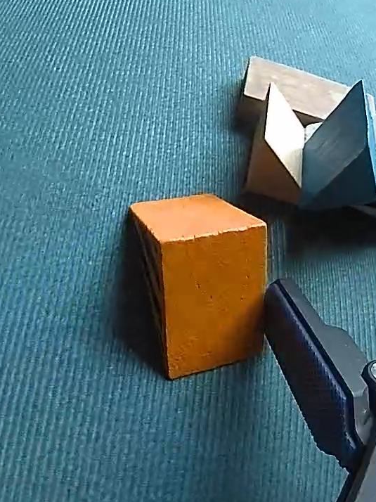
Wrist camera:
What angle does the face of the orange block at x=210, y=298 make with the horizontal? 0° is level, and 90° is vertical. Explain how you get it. Normal (right, down, forward): (0.33, 0.30, -0.90)
Up: (0.18, -0.43, -0.88)
Result: 44°.
